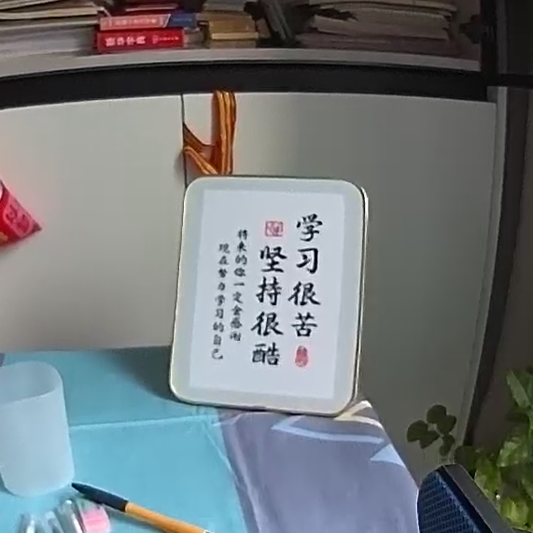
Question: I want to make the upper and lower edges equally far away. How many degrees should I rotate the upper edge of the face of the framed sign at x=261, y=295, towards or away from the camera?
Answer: Turn it towards the camera by 5°

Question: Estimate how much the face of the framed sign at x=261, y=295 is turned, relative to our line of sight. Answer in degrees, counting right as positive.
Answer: -8

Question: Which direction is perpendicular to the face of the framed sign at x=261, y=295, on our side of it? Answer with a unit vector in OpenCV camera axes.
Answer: x=-0.13, y=-0.14, z=-0.98

